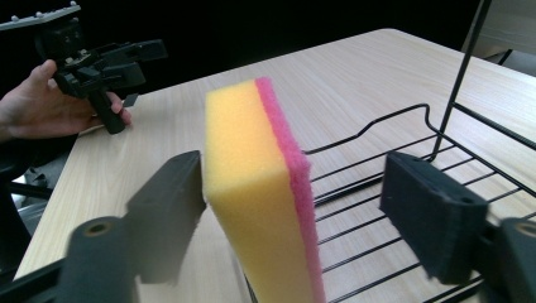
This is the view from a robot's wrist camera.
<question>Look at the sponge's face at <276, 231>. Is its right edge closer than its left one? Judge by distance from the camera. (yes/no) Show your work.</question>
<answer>Normal (right, down, forward): (0.16, 0.55, -0.82)
Result: no</answer>
